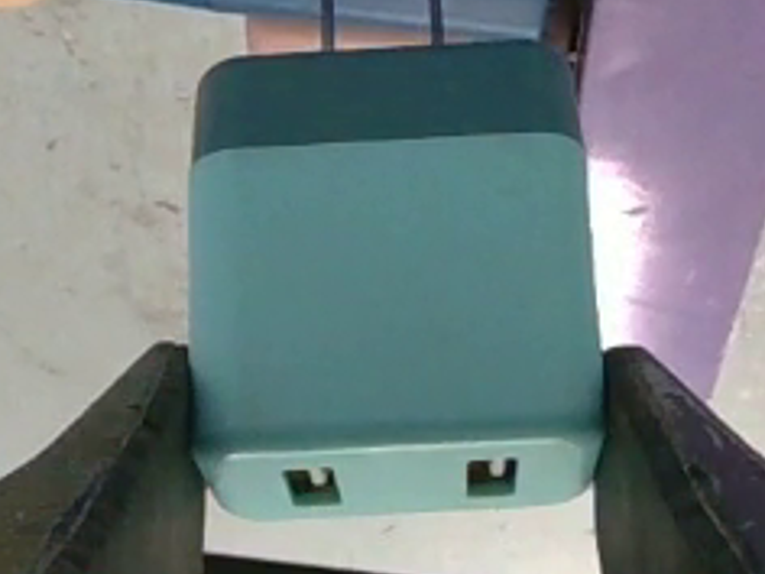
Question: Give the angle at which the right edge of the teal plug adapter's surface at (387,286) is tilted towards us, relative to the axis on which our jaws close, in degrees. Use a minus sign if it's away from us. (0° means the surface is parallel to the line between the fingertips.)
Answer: 0

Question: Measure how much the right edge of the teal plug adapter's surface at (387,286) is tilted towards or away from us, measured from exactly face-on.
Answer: 1° towards us.

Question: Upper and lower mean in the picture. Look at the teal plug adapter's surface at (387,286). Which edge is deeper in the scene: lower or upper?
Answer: The upper edge.

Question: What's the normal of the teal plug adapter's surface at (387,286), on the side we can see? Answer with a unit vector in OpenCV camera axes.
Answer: [-0.03, -0.22, -0.98]

